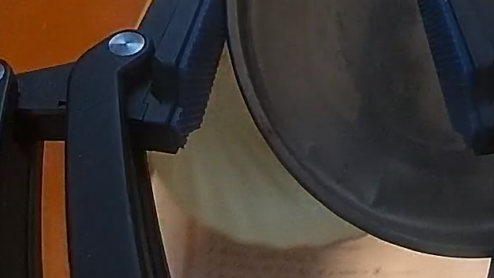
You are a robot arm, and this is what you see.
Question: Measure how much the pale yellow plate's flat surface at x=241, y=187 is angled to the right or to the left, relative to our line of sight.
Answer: To the left by 3°

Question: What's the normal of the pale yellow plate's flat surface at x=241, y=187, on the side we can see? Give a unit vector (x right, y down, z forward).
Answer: (-0.04, -0.09, -1.00)

